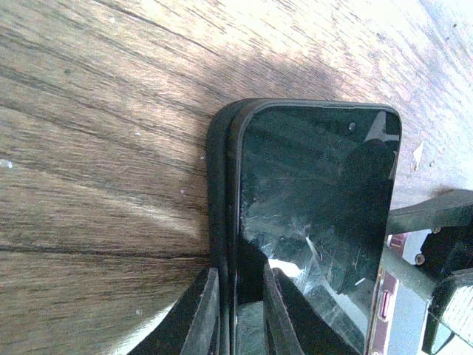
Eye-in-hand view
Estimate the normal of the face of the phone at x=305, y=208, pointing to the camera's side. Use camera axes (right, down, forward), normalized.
[0.47, 0.24, -0.85]
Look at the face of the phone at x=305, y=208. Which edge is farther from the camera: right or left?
right
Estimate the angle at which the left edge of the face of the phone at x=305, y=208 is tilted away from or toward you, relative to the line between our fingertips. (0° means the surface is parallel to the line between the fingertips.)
29 deg toward
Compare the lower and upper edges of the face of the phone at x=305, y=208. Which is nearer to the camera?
upper
